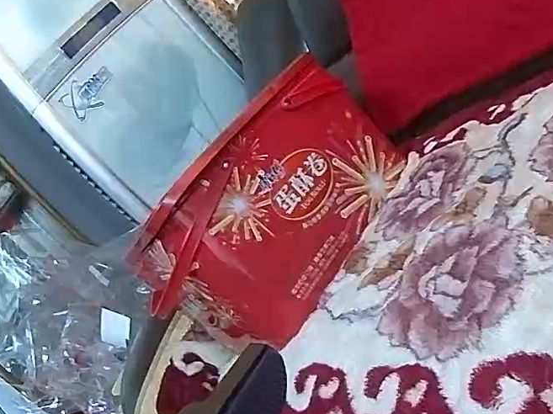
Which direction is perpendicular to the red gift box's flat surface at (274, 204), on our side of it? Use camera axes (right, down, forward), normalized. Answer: [0.32, -0.13, -0.94]
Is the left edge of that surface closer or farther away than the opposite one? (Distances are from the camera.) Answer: Closer.
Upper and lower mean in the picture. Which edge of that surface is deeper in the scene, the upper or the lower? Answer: Upper.
